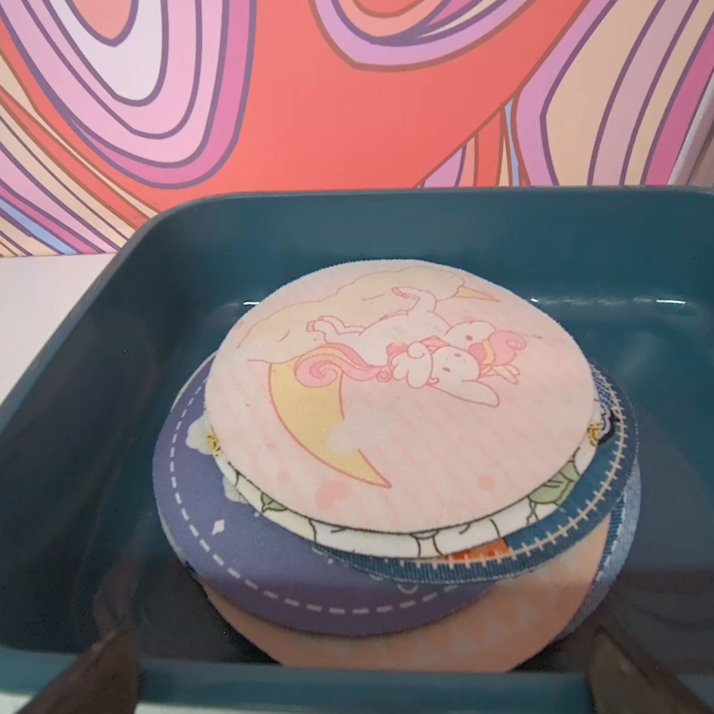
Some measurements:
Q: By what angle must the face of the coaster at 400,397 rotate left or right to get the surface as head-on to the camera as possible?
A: 0 deg
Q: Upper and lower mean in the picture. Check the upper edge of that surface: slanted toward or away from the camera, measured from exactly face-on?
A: Away
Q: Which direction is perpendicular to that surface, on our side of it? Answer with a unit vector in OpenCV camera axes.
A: (-0.06, -0.77, -0.64)
